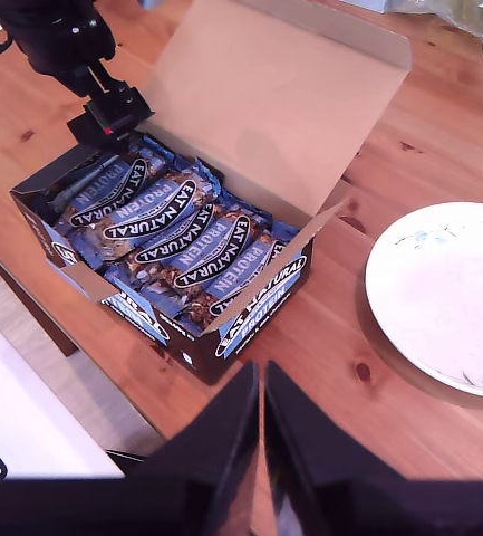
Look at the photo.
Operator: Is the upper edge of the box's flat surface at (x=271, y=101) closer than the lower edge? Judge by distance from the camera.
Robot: no
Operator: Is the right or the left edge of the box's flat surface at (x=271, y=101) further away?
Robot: left
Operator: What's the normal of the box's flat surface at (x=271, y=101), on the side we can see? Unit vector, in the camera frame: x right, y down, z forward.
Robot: x=-0.43, y=-0.14, z=-0.89
